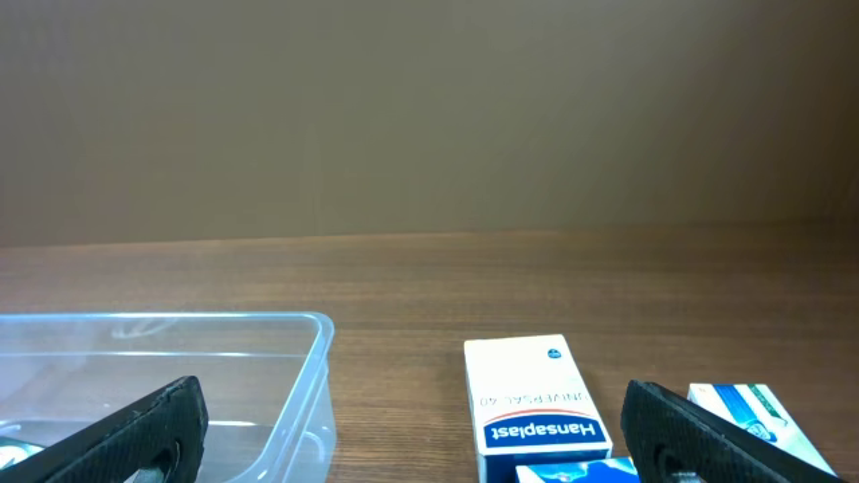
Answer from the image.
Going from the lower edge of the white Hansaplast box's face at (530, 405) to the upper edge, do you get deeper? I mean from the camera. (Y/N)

Y

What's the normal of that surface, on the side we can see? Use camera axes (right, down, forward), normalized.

(-0.07, -0.90, -0.44)

